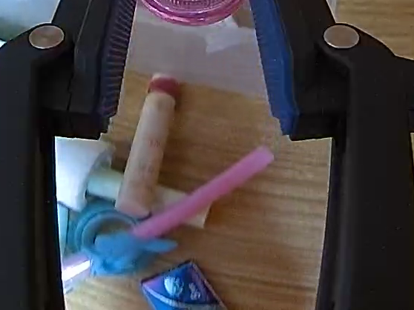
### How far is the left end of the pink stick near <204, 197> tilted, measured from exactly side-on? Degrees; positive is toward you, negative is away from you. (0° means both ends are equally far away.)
3

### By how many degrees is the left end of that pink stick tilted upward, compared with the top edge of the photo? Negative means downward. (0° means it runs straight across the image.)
-33

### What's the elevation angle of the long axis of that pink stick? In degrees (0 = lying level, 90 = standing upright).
2 deg

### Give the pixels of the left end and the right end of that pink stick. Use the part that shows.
<135, 238> and <271, 150>

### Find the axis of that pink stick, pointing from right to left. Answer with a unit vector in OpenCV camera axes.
(-0.80, 0.59, -0.10)

